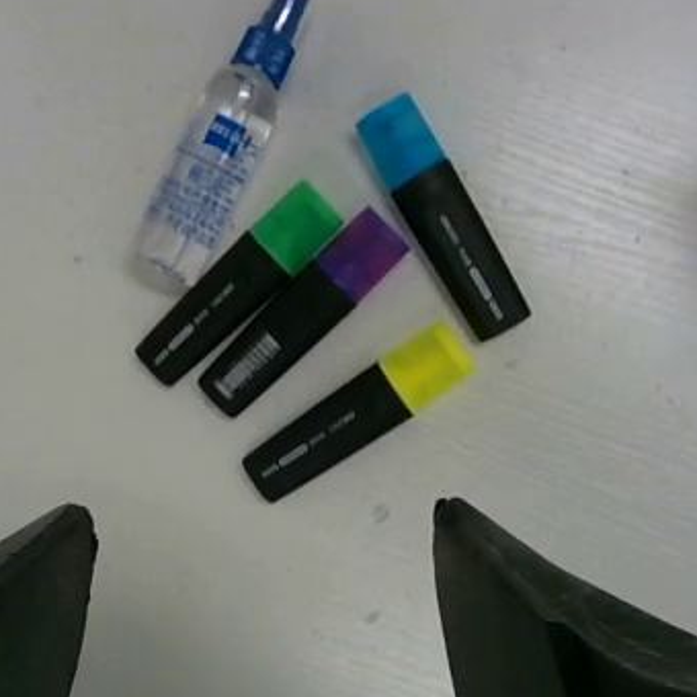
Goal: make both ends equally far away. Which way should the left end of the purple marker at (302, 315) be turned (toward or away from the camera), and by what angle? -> turn it toward the camera by 5 deg
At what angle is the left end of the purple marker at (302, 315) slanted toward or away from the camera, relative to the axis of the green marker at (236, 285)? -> 0 deg
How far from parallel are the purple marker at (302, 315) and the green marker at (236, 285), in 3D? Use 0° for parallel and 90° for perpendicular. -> 1 deg
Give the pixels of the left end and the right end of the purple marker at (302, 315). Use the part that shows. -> (213, 402) and (392, 226)
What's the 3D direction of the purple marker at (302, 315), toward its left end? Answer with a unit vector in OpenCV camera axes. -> (-0.72, 0.69, 0.08)
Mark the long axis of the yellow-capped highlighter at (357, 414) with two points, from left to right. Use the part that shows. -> (254, 484) and (462, 343)
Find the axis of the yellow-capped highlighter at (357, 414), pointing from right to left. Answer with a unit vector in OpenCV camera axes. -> (-0.82, 0.57, 0.10)
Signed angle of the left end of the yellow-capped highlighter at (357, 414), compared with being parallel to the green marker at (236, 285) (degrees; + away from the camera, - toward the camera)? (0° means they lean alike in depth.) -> 1
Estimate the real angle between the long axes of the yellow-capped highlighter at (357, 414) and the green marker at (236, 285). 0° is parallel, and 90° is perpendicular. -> 8 deg
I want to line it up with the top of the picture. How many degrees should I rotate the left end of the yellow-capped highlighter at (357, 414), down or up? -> turn it up by 34 deg
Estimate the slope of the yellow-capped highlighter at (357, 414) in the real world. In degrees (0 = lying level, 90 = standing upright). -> 2 deg
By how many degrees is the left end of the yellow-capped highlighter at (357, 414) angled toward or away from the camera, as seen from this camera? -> away by 8 deg
